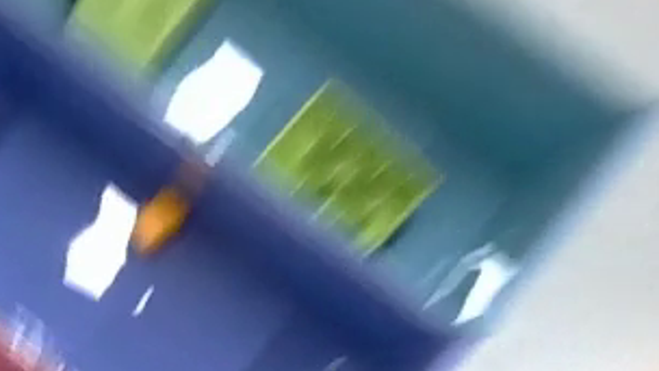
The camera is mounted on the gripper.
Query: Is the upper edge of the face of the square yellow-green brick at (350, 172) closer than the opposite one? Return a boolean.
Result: False
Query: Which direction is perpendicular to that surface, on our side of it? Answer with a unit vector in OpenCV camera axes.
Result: [0.17, -0.22, -0.96]
